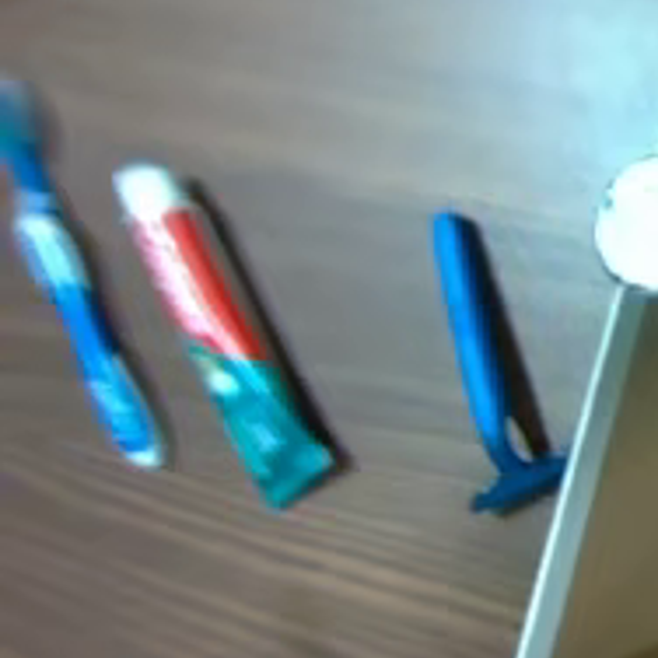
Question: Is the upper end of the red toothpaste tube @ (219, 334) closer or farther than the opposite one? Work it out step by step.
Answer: Ends: upper (134, 164); lower (301, 498)
Axis, lower to upper (right, down, forward): (-0.40, -0.86, 0.33)
Result: farther

